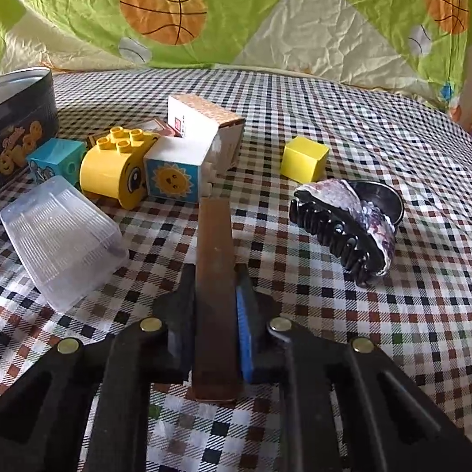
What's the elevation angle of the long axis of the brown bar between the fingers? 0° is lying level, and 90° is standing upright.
1°.
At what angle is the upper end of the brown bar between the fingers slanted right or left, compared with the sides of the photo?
1° left.
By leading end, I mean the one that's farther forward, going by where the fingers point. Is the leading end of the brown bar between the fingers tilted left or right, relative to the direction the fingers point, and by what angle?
0°.
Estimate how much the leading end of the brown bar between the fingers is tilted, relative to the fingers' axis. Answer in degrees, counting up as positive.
27
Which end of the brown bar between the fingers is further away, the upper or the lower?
Upper.
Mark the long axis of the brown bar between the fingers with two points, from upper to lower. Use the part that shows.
(215, 197) and (217, 403)
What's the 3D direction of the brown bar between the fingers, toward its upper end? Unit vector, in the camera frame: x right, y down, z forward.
(-0.06, -0.75, 0.66)
